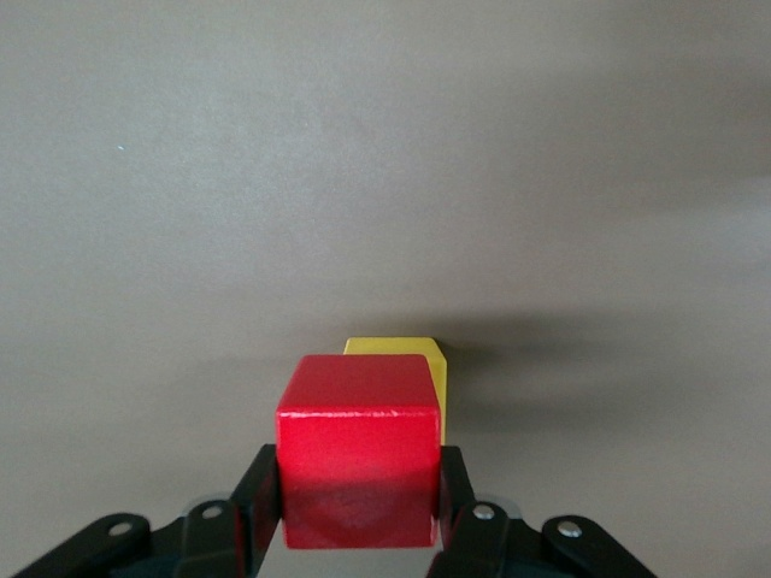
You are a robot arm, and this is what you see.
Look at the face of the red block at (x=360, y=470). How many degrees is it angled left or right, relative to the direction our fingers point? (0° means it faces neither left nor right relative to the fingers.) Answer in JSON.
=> {"direction": "right", "degrees": 2}
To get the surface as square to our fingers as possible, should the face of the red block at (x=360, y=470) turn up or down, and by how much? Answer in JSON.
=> {"turn": "up", "degrees": 3}
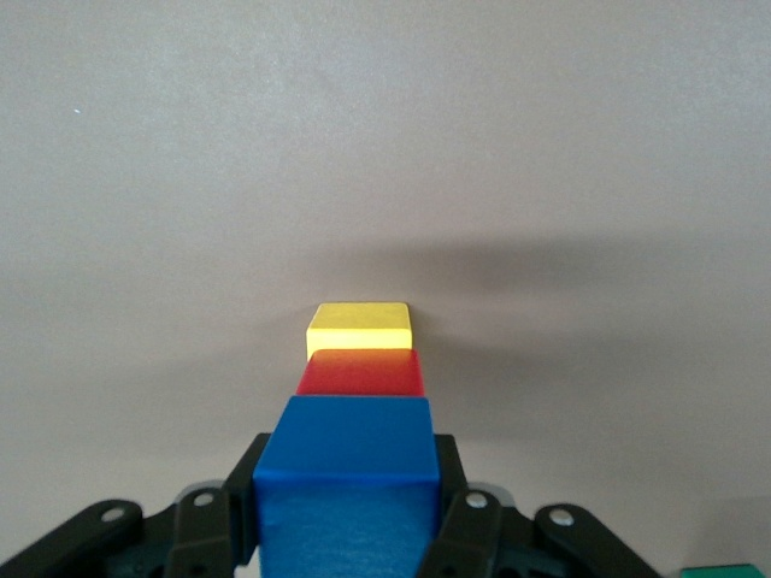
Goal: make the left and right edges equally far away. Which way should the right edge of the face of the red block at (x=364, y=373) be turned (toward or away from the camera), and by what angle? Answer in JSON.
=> {"turn": "away", "degrees": 1}
